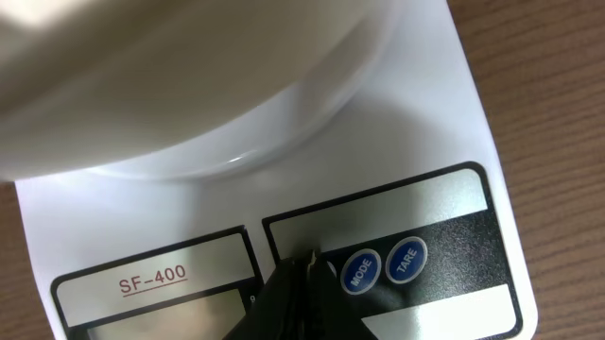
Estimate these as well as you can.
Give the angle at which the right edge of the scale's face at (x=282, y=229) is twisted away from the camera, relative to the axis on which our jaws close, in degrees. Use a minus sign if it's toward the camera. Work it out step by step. Normal (right, down, forward): (-0.07, 0.03, -1.00)
Line between the fingertips: (1.00, 0.01, -0.01)
Result: -4
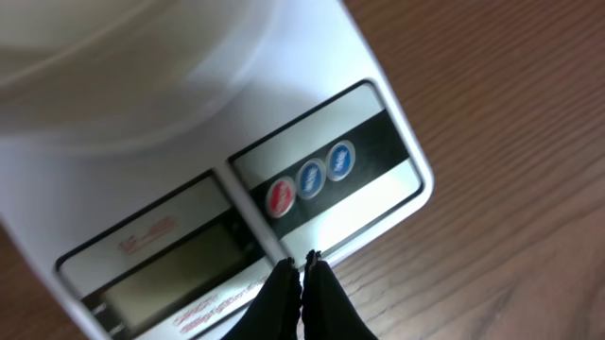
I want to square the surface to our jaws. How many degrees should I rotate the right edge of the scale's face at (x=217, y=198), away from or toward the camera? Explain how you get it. Normal (right, down, forward): (0.16, 0.06, -0.98)
Line between the fingertips: (1.00, 0.01, -0.01)
Result: Turn it toward the camera by 10°
